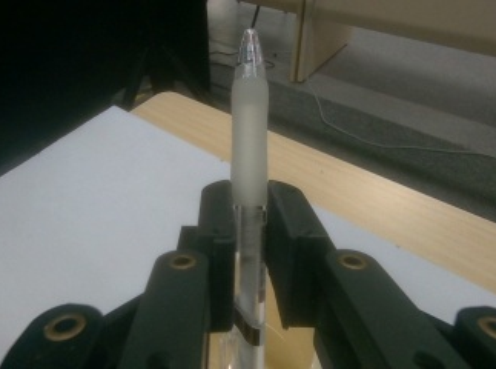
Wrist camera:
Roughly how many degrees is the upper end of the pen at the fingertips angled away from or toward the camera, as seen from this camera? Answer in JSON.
{"direction": "toward", "degrees": 2}
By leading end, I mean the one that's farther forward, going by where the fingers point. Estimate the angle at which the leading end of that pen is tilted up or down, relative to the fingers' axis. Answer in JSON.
{"direction": "up", "degrees": 73}
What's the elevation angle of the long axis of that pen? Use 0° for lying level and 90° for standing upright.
42°
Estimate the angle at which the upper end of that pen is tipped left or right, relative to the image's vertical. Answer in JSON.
{"direction": "left", "degrees": 1}
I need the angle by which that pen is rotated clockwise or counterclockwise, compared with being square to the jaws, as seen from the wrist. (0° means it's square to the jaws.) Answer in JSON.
{"direction": "counterclockwise", "degrees": 1}
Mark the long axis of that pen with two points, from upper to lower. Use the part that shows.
<249, 29> and <252, 368>
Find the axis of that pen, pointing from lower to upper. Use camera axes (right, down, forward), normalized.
(-0.01, -1.00, 0.01)
